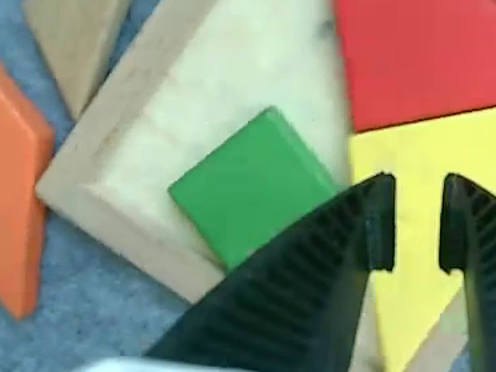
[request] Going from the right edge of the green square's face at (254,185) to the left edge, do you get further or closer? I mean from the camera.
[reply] Further
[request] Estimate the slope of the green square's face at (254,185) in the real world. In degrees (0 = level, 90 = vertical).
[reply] 1°
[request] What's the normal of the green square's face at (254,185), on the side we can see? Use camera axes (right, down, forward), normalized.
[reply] (-0.29, 0.20, -0.94)
